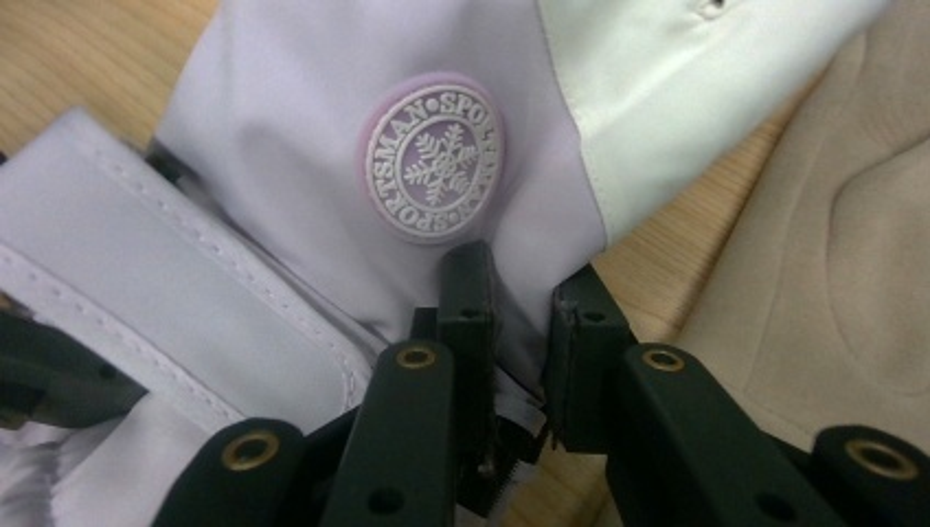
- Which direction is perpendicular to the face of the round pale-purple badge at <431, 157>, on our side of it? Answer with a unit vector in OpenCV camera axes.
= (0.16, 0.28, -0.95)
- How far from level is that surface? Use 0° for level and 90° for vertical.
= 40 degrees.
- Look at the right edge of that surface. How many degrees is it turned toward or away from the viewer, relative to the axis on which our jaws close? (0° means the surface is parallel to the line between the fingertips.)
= 9 degrees away.
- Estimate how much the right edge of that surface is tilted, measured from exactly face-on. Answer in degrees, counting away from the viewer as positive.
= 5
